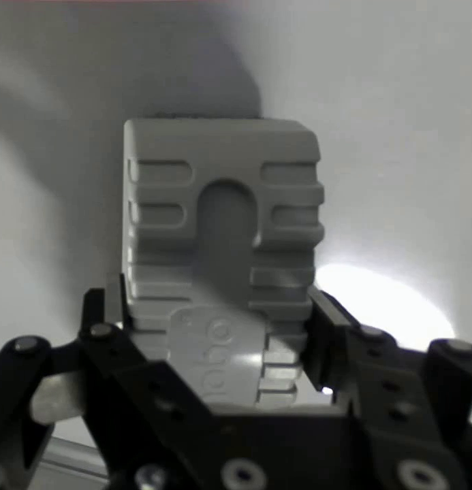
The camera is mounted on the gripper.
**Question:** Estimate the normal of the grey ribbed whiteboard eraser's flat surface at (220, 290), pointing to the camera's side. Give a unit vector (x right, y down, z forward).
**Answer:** [0.27, 0.22, -0.94]

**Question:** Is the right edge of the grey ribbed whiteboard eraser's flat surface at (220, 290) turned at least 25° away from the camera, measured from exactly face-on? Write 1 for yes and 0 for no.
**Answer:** 0

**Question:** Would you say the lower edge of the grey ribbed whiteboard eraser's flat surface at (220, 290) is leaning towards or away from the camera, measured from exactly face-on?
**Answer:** away from the camera

